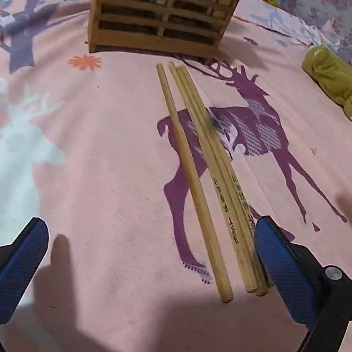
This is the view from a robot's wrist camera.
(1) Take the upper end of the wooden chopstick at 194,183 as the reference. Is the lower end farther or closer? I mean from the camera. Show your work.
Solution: Ends: lower 227,302; upper 157,64
Axis, upper to lower (right, down, forward): [0.22, 0.85, -0.48]
Result: closer
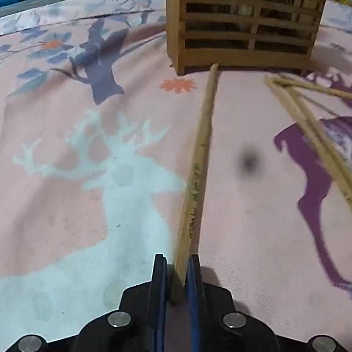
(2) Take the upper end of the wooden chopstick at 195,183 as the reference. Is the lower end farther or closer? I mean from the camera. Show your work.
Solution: Ends: lower 174,302; upper 214,63
Axis, upper to lower (right, down, forward): [-0.17, 0.73, -0.66]
Result: closer
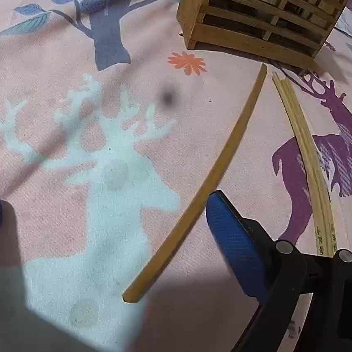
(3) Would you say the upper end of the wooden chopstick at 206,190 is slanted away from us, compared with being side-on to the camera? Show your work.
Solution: Ends: upper 265,65; lower 126,302
Axis, lower to upper (right, down, forward): [0.50, -0.70, 0.51]
Result: yes
